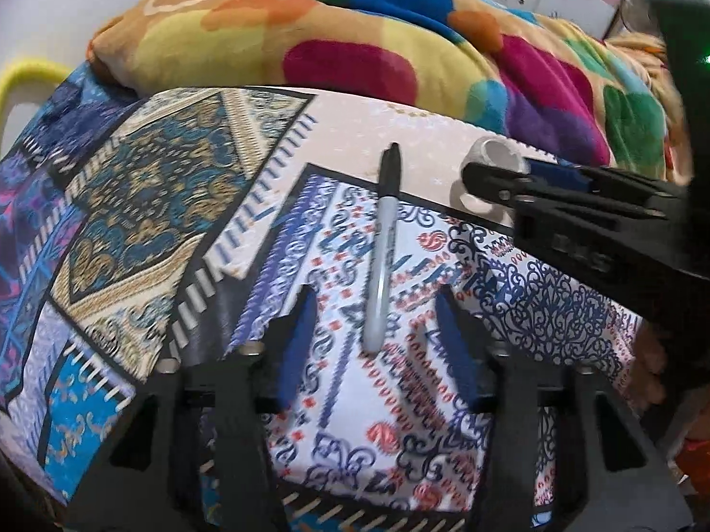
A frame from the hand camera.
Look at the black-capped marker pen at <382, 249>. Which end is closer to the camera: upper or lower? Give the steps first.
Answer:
Ends: upper <392, 142>; lower <372, 356>
Axis, lower to upper (right, down, forward): x=0.13, y=-0.91, z=0.40
Result: Lower.
